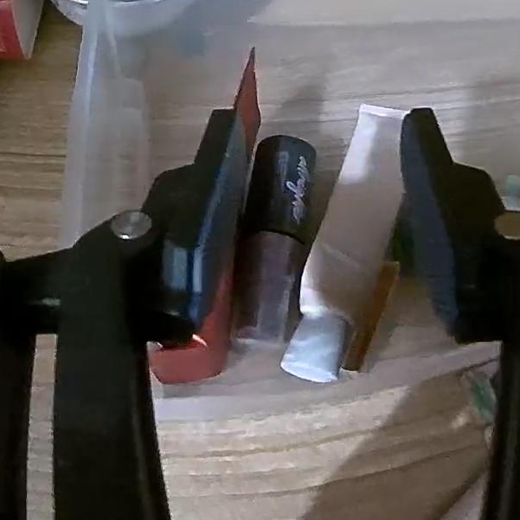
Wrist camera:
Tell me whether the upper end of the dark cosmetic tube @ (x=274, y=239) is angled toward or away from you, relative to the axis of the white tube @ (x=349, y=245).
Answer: Toward me.
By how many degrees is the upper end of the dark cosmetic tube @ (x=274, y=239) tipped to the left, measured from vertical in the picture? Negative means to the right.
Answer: -9
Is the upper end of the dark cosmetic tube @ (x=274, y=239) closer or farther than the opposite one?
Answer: Farther.
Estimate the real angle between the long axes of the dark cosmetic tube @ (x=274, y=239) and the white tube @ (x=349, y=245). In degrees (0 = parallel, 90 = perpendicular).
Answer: 21°.
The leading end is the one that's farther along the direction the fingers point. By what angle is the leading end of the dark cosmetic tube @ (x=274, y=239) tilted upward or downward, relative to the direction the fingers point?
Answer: 32° upward.
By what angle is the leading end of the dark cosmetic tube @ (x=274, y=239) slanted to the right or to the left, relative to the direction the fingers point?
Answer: 7° to the right.
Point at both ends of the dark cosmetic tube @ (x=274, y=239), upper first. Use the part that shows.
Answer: (x=290, y=136) and (x=258, y=342)
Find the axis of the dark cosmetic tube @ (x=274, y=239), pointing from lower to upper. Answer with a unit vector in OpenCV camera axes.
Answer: (0.16, -0.96, 0.22)
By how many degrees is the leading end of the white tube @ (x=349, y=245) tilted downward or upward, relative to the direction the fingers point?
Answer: 13° upward.
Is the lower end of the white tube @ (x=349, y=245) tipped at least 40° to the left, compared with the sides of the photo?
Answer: Nope.
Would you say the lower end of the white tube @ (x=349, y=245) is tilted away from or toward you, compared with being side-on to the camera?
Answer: Toward me.
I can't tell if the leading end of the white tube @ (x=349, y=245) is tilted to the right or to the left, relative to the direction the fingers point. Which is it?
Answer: To the right.
